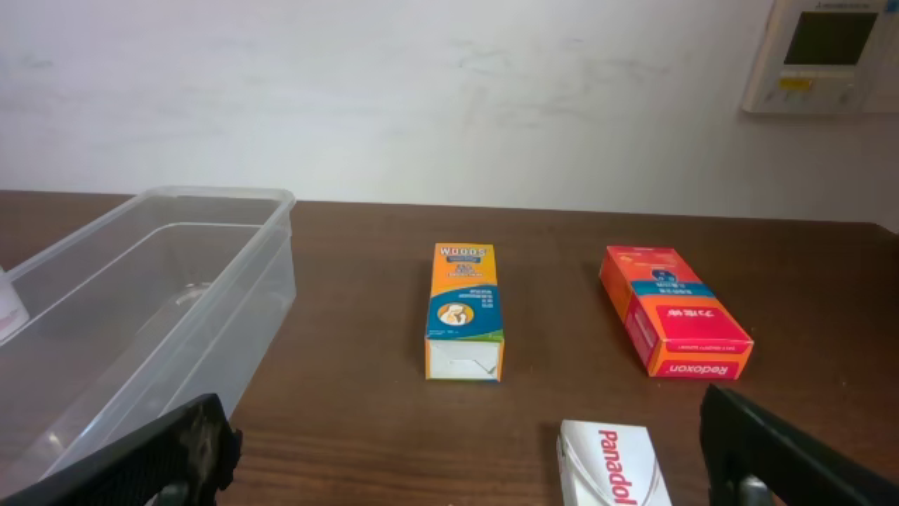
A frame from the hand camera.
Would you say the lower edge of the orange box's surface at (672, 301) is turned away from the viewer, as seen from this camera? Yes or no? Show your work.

Normal (right, down, forward): x=0.01, y=-0.87, z=-0.49
Result: no

